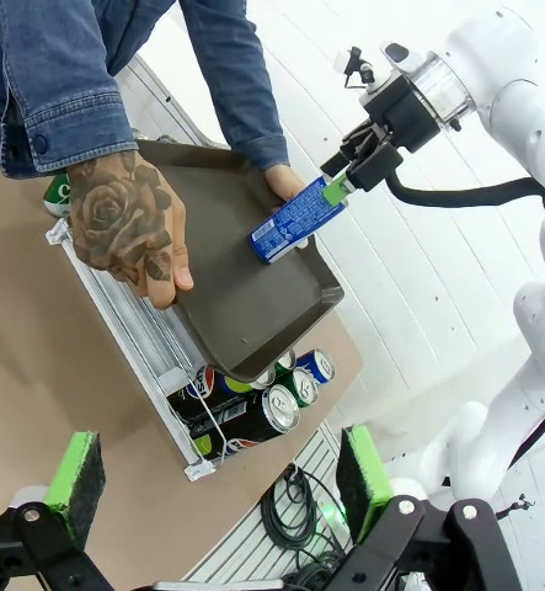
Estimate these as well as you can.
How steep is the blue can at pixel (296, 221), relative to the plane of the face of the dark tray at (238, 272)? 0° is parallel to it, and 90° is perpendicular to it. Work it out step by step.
Ends: right (336, 191); left (255, 251)
Axis, left to right (right, down, forward): x=0.76, y=-0.50, z=-0.42
Other normal: x=0.75, y=-0.49, z=-0.45
Result: 88°
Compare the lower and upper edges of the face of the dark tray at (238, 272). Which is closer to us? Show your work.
Normal (right, down, forward): x=0.75, y=-0.49, z=-0.45
Result: Lower
